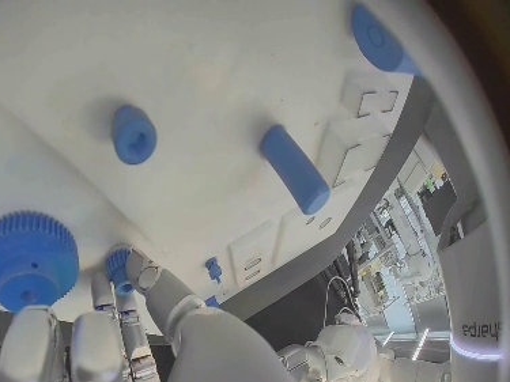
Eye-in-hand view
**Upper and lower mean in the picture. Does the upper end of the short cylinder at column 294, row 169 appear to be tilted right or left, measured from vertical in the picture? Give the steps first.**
Ends: upper column 264, row 135; lower column 322, row 207
Result: Left

